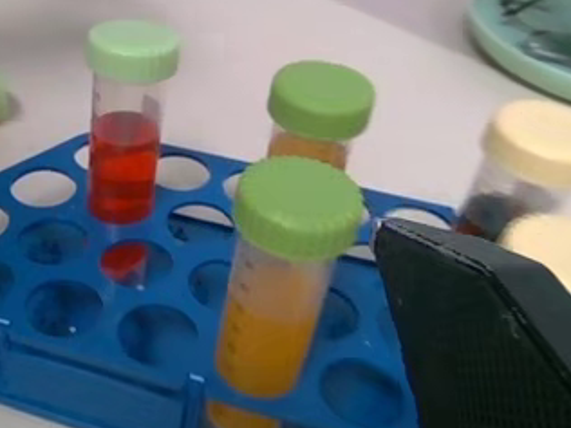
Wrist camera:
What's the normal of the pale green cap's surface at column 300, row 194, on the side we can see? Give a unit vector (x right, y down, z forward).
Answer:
[0.13, -0.74, -0.66]
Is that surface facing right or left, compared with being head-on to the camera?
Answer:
right
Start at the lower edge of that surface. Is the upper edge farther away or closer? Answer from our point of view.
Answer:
farther away
